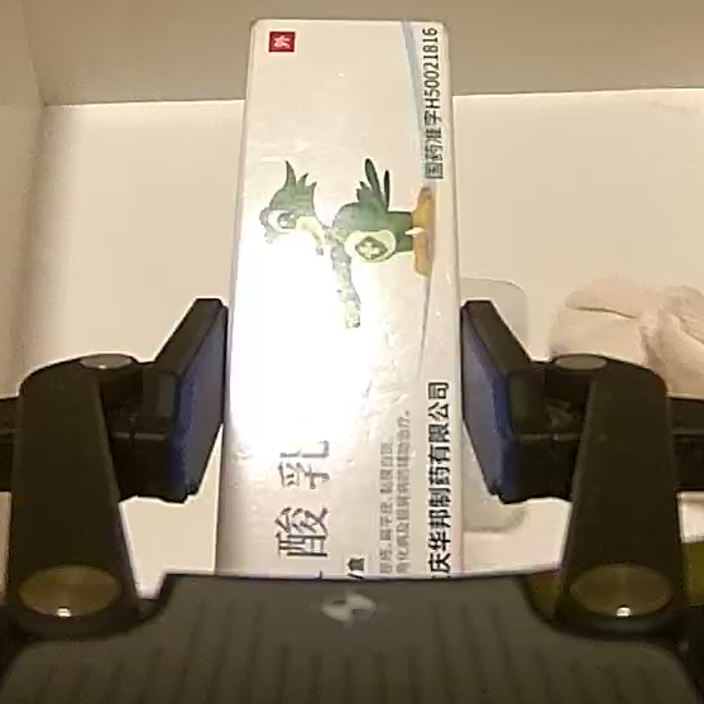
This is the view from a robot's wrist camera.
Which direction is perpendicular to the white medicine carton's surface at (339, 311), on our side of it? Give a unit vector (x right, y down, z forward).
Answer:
(0.04, -0.29, -0.96)
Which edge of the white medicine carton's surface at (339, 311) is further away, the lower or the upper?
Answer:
Upper
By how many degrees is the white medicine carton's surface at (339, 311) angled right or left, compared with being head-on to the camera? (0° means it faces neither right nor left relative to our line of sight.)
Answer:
2 degrees right
